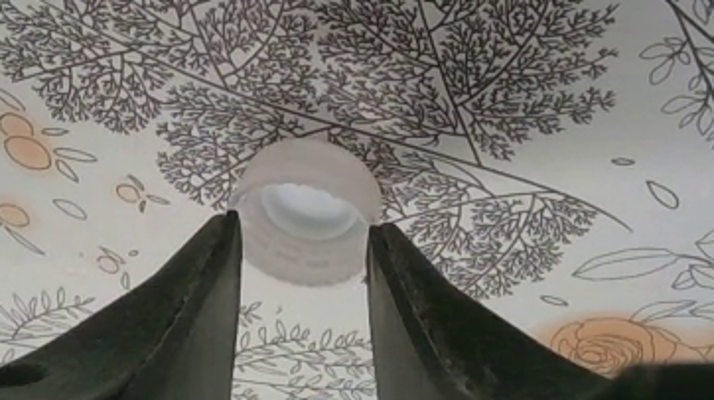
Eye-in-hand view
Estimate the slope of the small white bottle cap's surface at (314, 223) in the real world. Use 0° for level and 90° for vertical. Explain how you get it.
Normal (right, down, forward): [-0.10, 0.46, -0.88]
Up: [-0.16, 0.68, -0.72]
Result: 16 degrees
